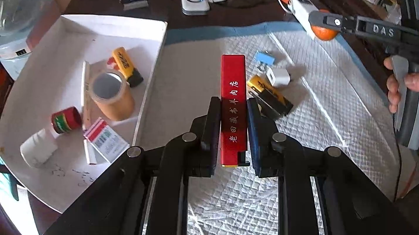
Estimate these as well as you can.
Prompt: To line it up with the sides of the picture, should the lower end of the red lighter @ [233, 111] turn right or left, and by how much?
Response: turn it 1° left

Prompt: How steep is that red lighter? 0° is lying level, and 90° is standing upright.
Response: 14°

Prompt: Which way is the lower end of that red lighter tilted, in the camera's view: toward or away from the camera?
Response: toward

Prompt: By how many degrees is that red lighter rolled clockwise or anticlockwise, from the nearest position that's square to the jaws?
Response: 2° anticlockwise

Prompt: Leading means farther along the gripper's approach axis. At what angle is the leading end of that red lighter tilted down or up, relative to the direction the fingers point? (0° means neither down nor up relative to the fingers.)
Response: 46° up

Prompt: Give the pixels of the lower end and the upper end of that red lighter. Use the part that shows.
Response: [235, 166] and [232, 54]

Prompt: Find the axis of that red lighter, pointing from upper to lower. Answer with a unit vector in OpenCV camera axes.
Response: x=-0.02, y=0.98, z=-0.18

